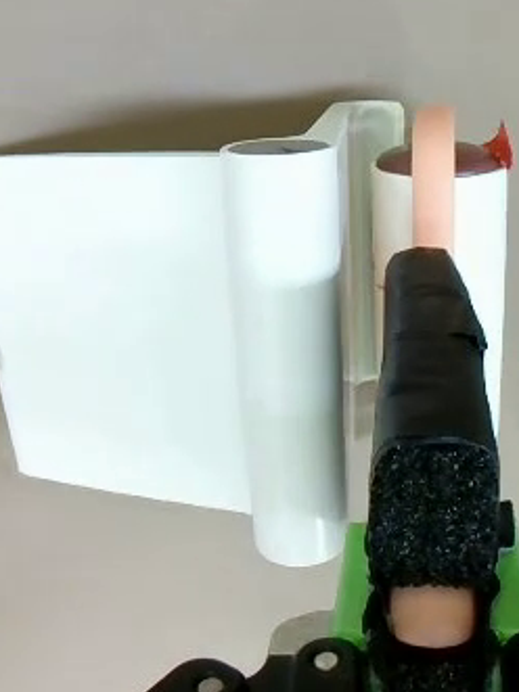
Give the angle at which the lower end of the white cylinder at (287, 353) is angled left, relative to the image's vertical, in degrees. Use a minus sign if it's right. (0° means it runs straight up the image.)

-3

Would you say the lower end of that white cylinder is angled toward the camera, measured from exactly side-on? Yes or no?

No

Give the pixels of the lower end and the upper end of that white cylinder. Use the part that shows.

(301, 566) and (277, 140)

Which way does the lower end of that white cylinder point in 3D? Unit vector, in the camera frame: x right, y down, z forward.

(0.06, 0.92, 0.39)

